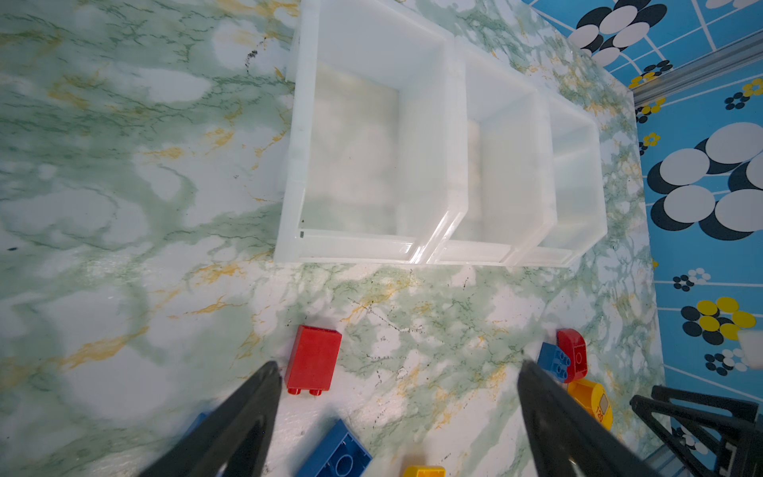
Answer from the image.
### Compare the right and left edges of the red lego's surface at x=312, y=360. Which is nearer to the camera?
the left edge

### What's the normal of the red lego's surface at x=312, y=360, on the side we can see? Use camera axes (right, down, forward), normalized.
[0.42, -0.07, -0.90]

